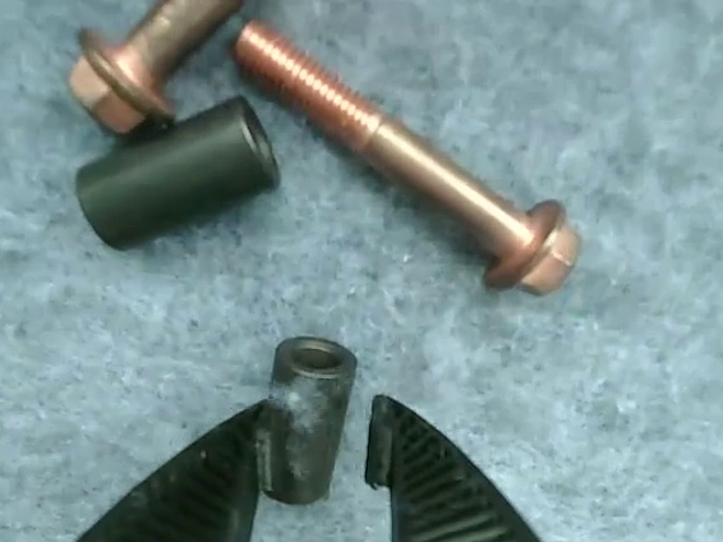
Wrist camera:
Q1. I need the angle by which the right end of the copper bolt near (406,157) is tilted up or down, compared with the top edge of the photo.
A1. down by 36 deg

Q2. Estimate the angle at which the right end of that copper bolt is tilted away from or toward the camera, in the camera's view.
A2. away by 5 deg

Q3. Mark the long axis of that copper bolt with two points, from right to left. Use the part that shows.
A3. (569,275) and (239,34)

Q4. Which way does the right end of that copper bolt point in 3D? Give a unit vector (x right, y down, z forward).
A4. [0.81, 0.57, 0.13]

